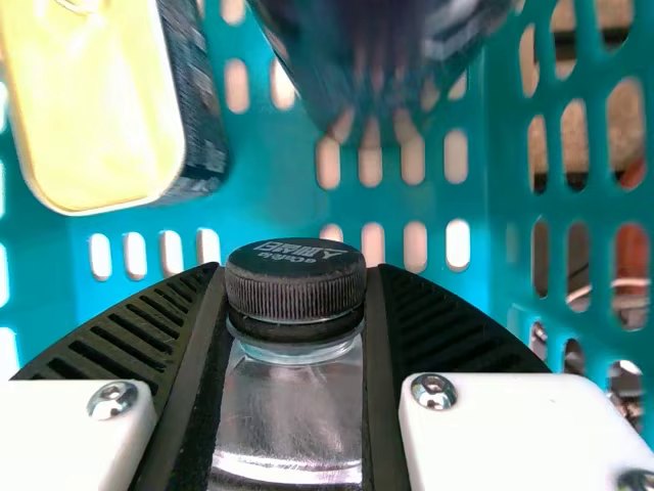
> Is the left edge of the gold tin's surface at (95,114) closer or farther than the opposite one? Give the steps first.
Normal (right, down, forward): x=-0.07, y=0.08, z=-0.99
Result: Farther.
